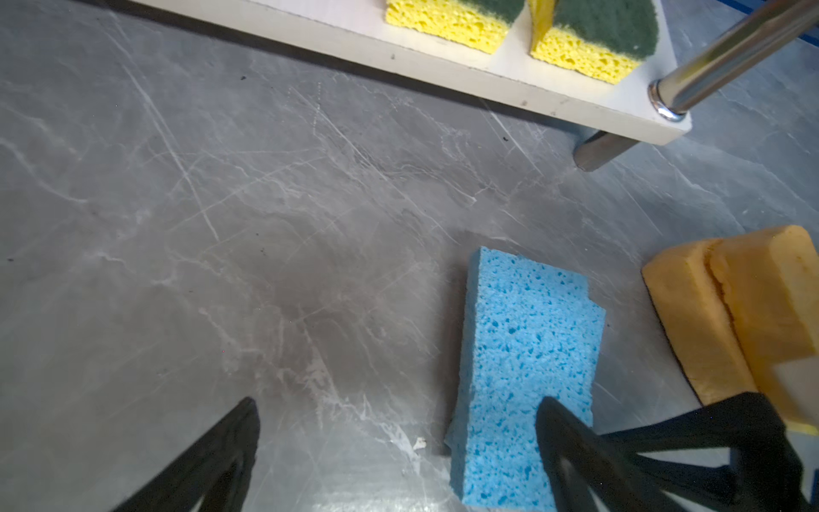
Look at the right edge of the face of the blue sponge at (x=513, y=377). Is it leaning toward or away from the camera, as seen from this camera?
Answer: Away
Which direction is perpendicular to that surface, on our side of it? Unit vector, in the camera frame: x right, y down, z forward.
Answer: x=0.30, y=-0.25, z=-0.92
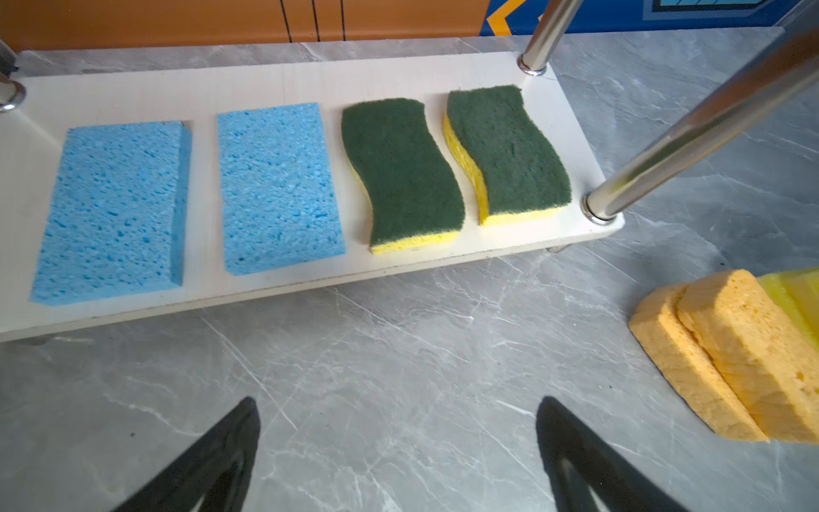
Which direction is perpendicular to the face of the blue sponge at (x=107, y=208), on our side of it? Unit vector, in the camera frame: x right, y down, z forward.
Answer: x=0.12, y=-0.33, z=-0.94
